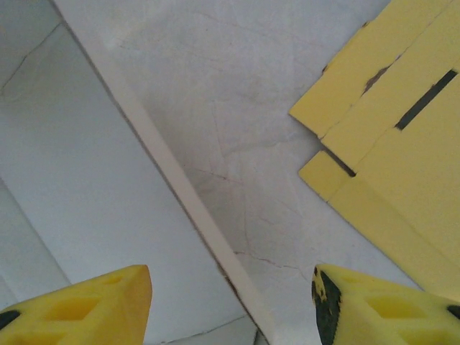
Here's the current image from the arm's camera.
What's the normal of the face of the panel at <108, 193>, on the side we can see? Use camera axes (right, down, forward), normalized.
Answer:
x=-0.04, y=-0.06, z=-1.00
